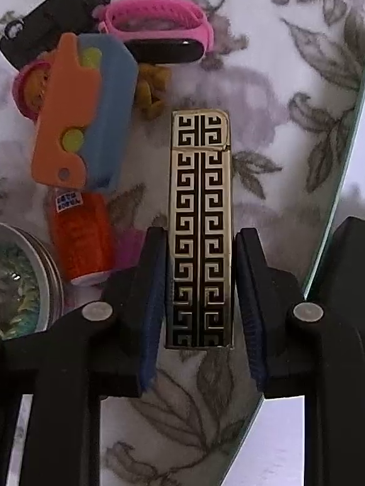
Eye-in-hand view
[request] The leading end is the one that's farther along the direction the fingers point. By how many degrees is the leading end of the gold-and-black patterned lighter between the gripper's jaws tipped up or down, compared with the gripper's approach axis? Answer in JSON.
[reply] {"direction": "up", "degrees": 46}
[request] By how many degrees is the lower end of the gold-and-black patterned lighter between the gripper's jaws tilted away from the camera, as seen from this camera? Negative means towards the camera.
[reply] -17
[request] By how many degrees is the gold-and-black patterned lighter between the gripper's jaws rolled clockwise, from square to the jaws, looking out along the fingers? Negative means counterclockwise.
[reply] 3
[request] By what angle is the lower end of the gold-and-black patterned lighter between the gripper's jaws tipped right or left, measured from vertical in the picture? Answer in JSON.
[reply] {"direction": "left", "degrees": 2}
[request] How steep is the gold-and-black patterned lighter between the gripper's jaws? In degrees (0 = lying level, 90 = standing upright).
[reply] 5°
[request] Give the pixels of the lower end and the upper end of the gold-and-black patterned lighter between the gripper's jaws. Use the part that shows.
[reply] column 197, row 348 and column 205, row 109
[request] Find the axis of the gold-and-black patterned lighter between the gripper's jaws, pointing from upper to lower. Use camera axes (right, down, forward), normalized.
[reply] [-0.05, 0.97, -0.23]
